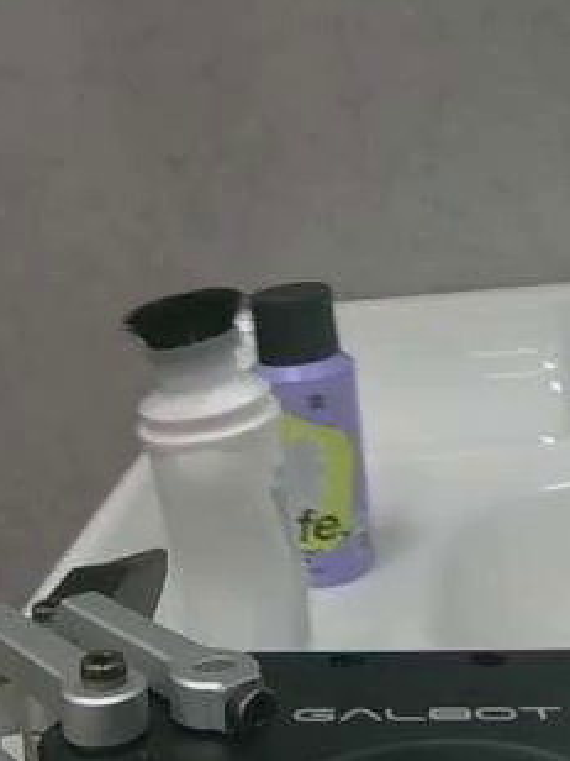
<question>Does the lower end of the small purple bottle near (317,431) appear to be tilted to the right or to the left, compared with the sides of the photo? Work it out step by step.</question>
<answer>Ends: lower (343,582); upper (293,283)
Result: To the right</answer>
